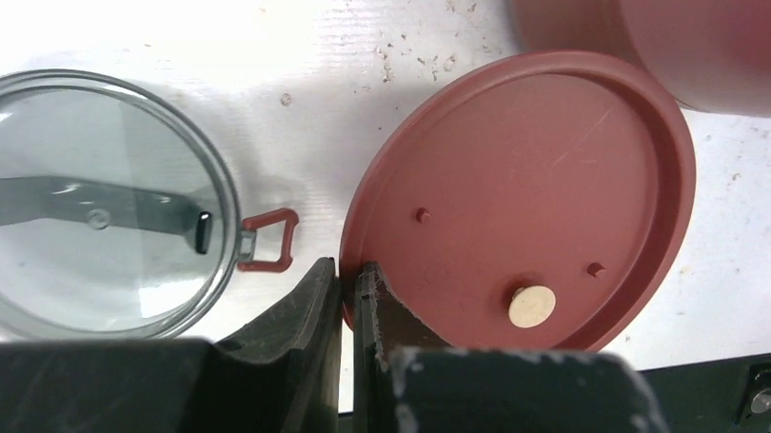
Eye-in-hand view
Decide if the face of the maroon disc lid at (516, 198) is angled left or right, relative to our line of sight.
right
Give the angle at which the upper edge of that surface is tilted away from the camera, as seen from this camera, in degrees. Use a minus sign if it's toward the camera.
-25
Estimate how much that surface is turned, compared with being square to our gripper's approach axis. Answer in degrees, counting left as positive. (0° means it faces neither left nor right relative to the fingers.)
-14
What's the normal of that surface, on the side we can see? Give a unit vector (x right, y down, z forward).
[0.26, 0.40, -0.88]
